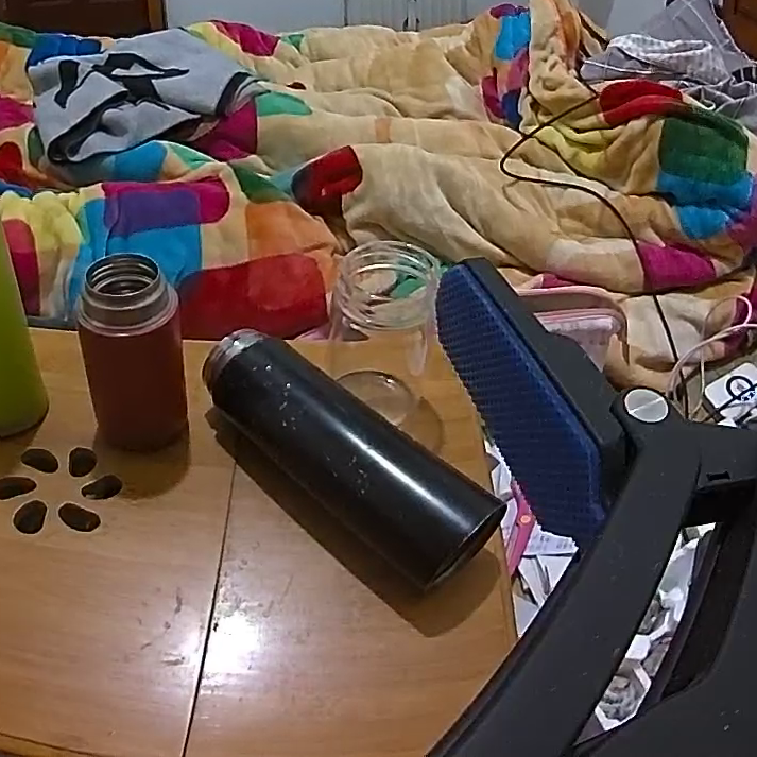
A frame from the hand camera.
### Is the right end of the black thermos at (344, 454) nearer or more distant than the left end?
nearer

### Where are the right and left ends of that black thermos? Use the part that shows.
(470, 558) and (220, 342)

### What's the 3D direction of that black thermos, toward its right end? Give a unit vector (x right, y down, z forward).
x=0.71, y=0.55, z=-0.44

